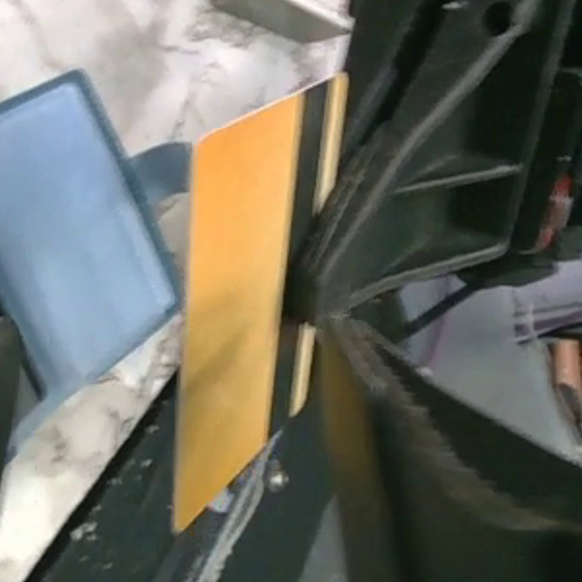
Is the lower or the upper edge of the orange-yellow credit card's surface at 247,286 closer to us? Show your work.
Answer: Normal (right, down, forward): (0.87, 0.29, -0.40)
Result: upper
